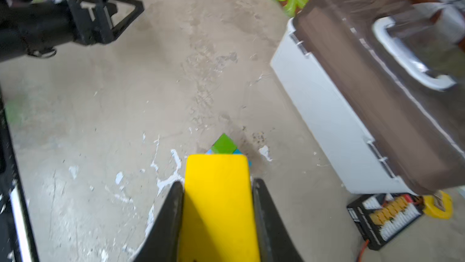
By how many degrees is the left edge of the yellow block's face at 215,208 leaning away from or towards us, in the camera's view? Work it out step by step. Normal (right, down, forward): (0.06, -0.49, -0.87)
Result: 0°
